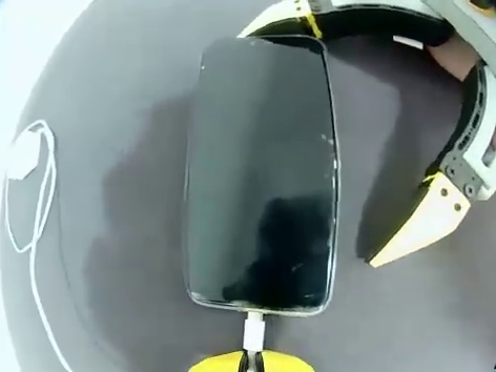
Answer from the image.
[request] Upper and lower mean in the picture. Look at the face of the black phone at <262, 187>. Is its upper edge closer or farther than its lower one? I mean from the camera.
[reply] Farther.
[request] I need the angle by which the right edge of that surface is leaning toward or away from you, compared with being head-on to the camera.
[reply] Toward by 9 degrees.
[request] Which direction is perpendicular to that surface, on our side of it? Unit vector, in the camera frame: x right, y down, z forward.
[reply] (-0.21, -0.20, -0.96)
